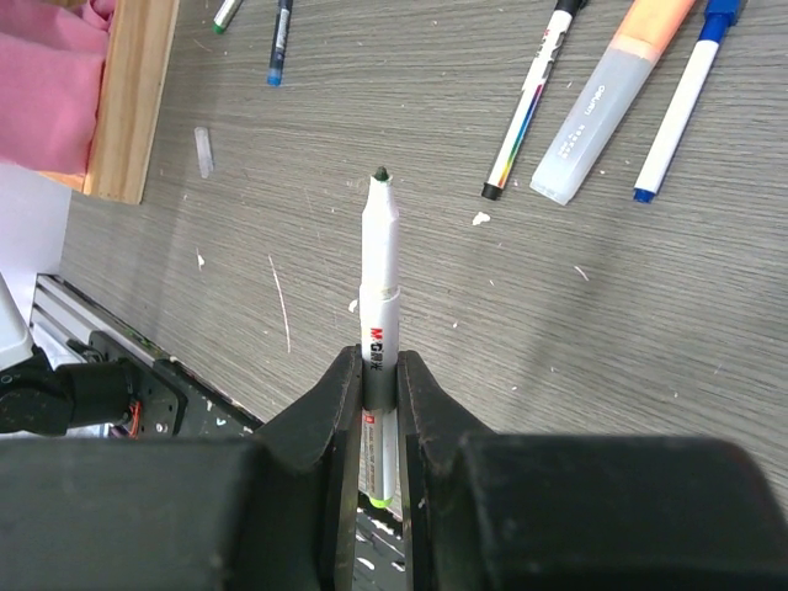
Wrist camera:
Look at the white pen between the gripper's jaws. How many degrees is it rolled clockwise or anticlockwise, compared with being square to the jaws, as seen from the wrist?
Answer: clockwise by 1°
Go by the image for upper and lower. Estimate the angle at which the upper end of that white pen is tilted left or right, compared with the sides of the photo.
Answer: 0°
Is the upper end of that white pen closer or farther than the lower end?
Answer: closer
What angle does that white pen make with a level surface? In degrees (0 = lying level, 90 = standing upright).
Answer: 30°
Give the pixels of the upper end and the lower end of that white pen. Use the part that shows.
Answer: (381, 168) and (380, 507)
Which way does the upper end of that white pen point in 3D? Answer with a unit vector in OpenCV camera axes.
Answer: x=0.02, y=-0.81, z=-0.59
